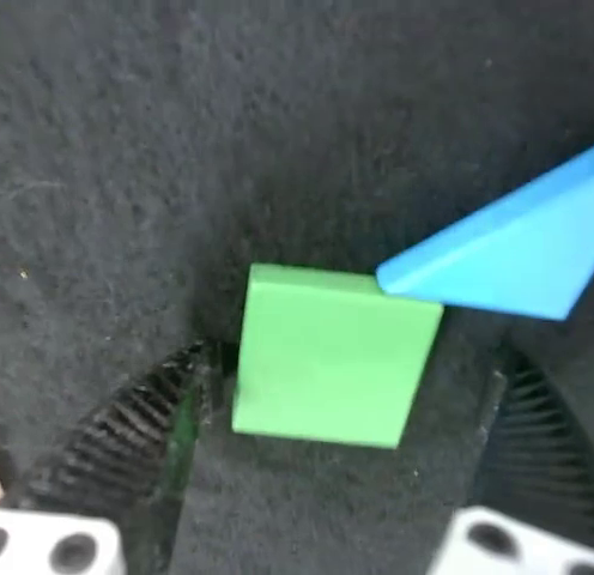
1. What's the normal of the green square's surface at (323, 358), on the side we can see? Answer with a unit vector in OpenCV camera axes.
x=0.01, y=0.47, z=-0.88
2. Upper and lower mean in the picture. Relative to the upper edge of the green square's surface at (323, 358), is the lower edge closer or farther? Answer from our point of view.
Farther
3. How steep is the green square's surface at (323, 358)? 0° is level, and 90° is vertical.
1 deg
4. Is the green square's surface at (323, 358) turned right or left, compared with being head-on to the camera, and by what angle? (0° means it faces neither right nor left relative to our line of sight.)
4 deg right
